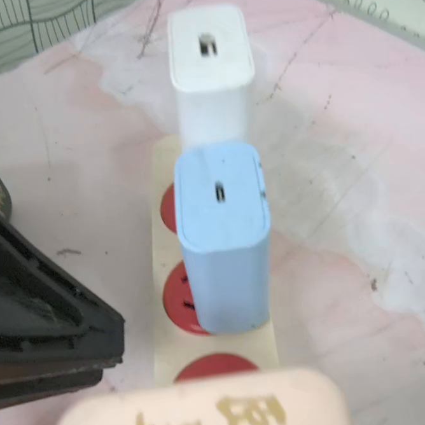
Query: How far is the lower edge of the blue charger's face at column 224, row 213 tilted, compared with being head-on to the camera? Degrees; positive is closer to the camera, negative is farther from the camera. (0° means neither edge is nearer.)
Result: 46
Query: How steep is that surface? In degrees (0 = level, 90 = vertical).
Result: 4 degrees
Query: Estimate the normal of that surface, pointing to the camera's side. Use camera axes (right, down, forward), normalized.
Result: (-0.03, -0.72, -0.70)
